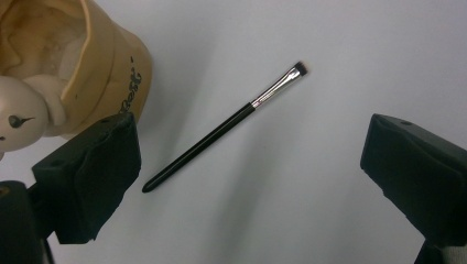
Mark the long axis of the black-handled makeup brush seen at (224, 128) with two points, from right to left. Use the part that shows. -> (304, 66) and (142, 191)
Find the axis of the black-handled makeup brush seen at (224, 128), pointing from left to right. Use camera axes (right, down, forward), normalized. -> x=0.79, y=-0.61, z=-0.03
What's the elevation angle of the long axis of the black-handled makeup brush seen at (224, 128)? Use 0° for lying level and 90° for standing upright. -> 1°
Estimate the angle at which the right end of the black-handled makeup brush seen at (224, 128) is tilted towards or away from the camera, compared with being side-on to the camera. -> towards the camera by 3°
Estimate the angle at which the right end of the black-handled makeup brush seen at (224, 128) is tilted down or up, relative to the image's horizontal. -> up by 38°
